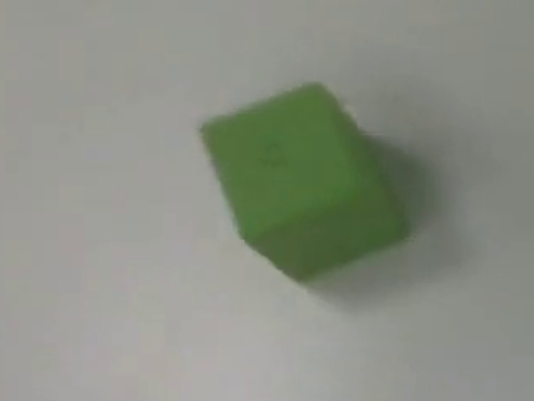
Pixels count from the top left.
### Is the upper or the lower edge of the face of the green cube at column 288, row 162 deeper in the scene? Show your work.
Normal (right, down, forward): (-0.38, -0.36, -0.85)
Result: upper

